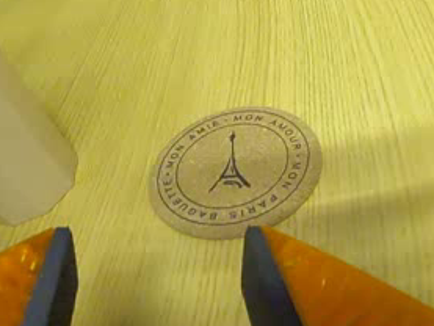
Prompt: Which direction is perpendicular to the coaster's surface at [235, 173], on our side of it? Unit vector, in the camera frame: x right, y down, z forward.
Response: x=-0.33, y=-0.59, z=-0.74

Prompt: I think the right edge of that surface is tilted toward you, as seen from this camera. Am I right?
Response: Yes

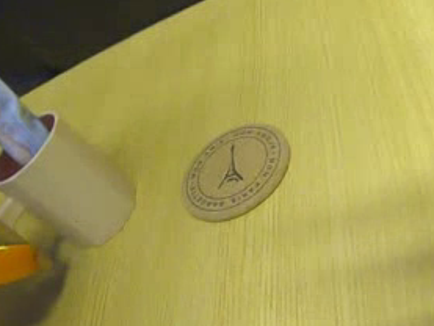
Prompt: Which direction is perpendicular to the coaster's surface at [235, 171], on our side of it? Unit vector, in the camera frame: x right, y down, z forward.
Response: x=-0.56, y=-0.59, z=-0.58

